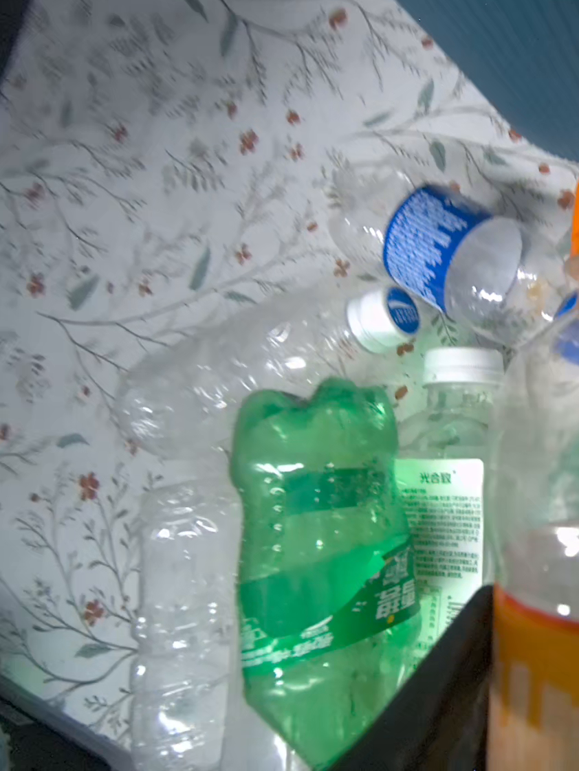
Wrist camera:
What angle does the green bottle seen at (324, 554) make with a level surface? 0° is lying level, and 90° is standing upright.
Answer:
5°
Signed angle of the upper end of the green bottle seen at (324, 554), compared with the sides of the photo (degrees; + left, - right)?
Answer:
5
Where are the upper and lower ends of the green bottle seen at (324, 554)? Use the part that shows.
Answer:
(310, 380) and (341, 759)
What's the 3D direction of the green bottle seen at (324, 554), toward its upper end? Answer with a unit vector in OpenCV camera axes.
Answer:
x=-0.07, y=-0.94, z=0.34
